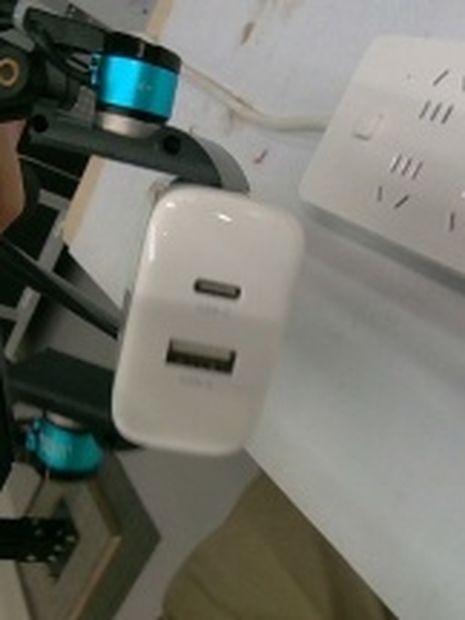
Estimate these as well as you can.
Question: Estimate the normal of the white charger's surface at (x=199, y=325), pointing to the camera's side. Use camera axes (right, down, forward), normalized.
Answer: [0.01, 0.27, -0.96]

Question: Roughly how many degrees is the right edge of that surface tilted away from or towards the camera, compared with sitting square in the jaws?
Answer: 0°.

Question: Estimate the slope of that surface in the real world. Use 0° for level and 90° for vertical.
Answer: 59°.

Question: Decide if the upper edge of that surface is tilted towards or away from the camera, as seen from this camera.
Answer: Towards.

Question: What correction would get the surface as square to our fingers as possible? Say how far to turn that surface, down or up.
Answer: Turn it 1° up.

